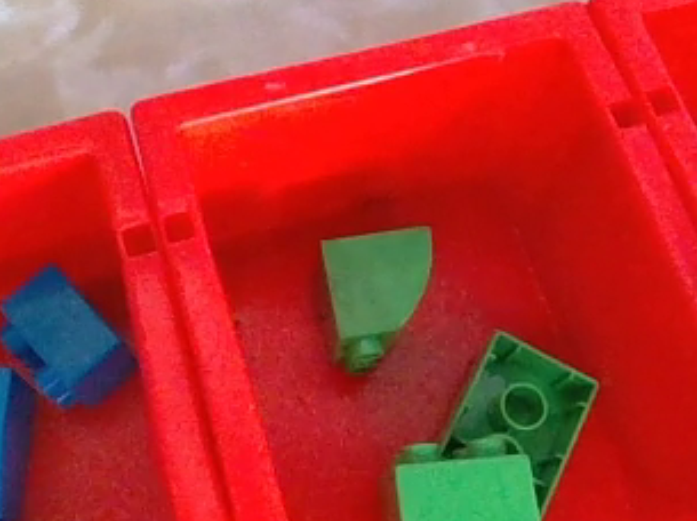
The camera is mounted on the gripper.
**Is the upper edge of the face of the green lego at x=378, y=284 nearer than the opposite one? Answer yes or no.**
No

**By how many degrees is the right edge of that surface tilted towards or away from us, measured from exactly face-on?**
6° away

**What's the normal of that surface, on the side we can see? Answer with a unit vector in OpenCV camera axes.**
(0.07, -0.32, -0.95)

